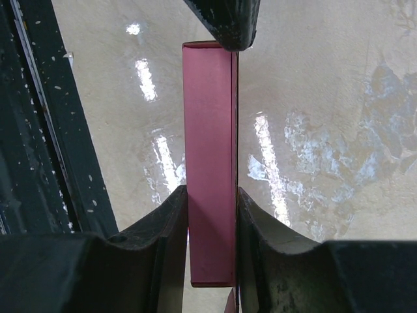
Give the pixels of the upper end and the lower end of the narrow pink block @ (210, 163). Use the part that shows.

(209, 42) and (212, 286)

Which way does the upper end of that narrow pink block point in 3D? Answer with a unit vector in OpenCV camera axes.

[-0.02, -0.99, -0.17]

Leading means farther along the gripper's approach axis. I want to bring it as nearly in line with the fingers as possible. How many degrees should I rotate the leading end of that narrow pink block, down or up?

turn it down by 50°

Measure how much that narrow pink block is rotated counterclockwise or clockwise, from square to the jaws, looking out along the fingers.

counterclockwise by 1°

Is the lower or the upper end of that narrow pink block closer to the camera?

upper

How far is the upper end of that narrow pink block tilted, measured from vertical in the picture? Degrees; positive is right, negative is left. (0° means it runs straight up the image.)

-1

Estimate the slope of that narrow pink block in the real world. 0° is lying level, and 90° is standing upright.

4°

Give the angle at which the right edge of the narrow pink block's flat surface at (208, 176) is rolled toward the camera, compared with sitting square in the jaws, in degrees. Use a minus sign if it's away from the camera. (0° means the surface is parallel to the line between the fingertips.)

4

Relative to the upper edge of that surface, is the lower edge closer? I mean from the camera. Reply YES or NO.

NO

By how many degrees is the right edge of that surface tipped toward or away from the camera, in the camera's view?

toward by 6°

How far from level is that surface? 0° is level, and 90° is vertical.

5°

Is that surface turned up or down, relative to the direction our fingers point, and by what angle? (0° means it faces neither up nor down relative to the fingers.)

up by 40°

